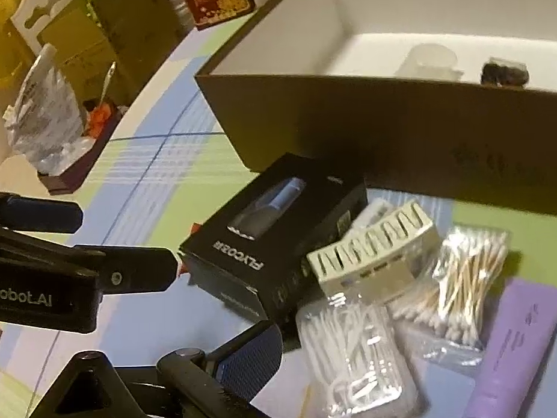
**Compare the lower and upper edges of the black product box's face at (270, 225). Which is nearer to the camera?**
Lower.

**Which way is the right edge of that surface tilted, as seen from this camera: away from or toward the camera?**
Toward.

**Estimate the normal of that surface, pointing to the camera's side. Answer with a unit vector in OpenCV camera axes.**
[-0.20, -0.75, -0.63]

